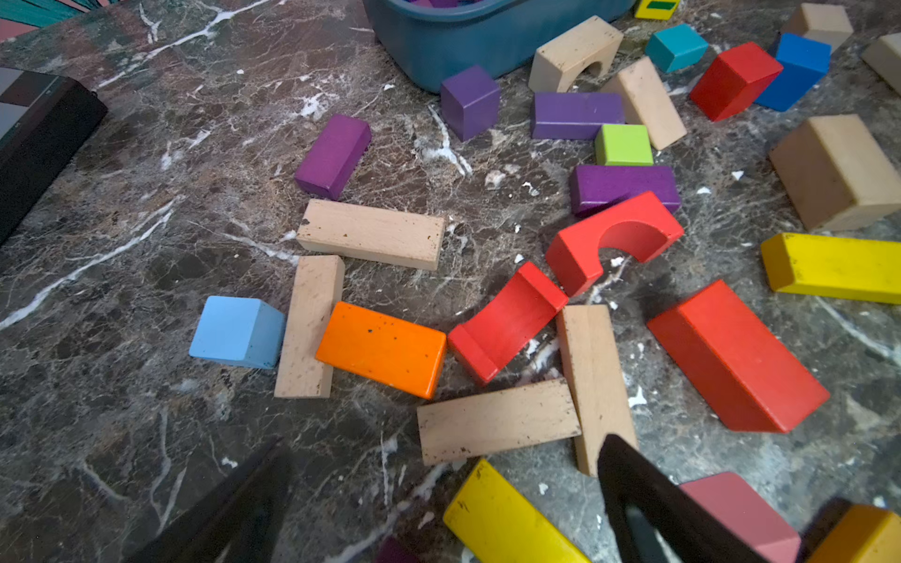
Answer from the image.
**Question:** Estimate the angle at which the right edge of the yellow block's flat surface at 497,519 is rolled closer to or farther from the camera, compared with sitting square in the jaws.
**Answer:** closer by 3 deg

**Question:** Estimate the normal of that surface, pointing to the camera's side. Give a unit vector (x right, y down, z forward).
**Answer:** [-0.03, -0.37, -0.93]

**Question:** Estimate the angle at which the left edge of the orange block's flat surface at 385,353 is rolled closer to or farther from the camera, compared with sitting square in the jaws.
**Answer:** farther by 3 deg

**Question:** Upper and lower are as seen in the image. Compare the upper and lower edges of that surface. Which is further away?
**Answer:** upper

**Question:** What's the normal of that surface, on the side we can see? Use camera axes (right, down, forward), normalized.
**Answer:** [-0.04, -0.36, -0.93]

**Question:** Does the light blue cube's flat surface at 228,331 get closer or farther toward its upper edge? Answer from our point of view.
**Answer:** farther

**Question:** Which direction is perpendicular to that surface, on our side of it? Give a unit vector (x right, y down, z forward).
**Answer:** [-0.01, -0.35, -0.94]

